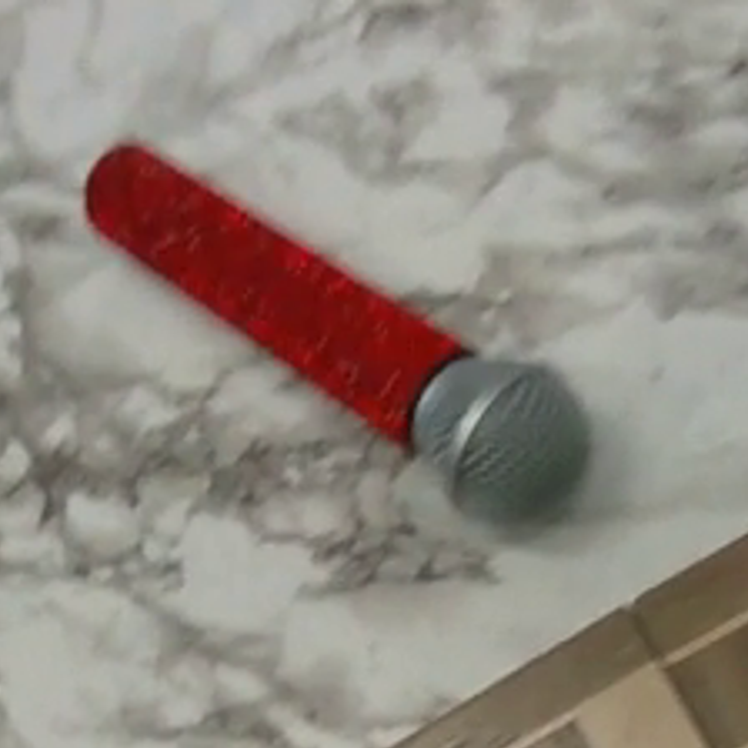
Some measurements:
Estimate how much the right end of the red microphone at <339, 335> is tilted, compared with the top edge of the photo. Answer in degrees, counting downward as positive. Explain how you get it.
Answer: Ends: right <570, 491>; left <91, 169>
Result: 34
